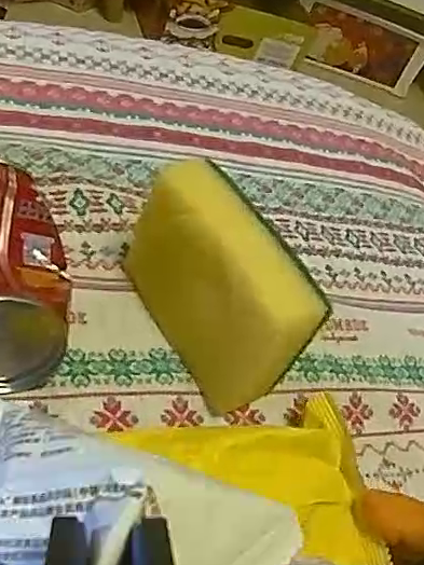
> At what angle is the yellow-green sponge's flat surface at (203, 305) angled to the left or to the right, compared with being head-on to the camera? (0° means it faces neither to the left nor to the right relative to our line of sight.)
Left by 51°.
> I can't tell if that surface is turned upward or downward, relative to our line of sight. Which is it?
Down.
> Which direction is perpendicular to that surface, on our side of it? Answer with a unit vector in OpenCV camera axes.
(-0.75, 0.20, -0.63)
